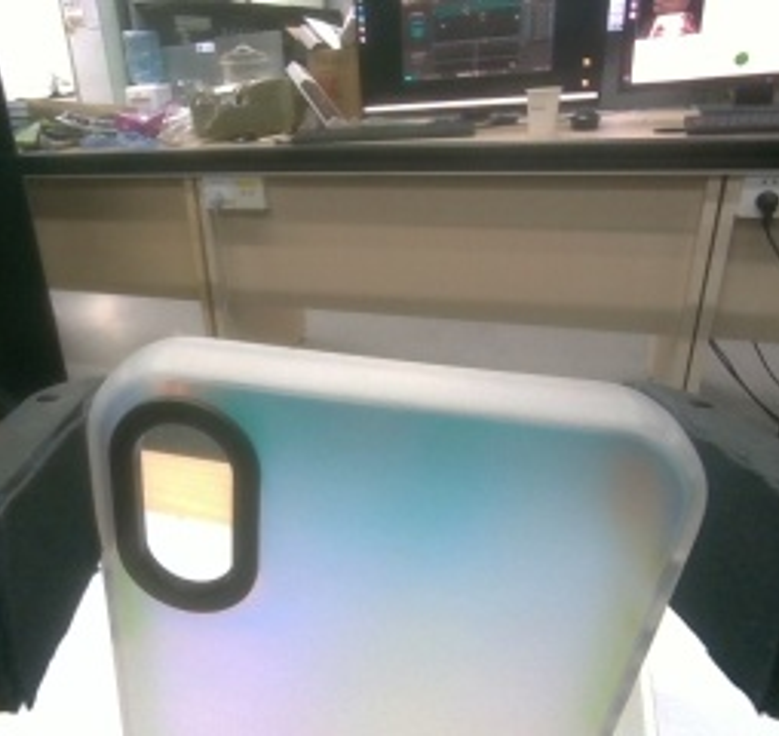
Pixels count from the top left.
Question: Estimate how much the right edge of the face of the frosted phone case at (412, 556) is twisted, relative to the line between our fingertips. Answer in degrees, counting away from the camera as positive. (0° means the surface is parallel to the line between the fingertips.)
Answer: -7

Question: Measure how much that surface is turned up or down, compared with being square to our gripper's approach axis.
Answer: Down by 4 degrees.

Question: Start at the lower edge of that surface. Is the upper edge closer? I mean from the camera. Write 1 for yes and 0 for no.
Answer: 1

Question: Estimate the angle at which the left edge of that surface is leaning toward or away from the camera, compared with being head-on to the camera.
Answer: Toward by 2 degrees.

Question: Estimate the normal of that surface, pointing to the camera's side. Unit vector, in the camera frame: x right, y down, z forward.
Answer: [0.01, 0.36, -0.93]

